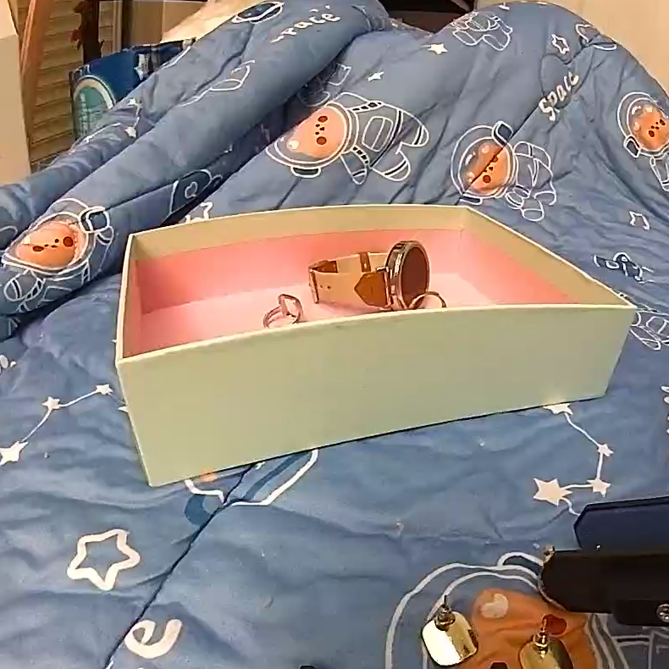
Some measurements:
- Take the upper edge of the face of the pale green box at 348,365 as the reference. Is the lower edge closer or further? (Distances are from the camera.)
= Further
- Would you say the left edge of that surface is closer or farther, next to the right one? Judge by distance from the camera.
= Closer
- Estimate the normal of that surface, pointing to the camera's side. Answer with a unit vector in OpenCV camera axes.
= [0.31, 0.43, -0.85]
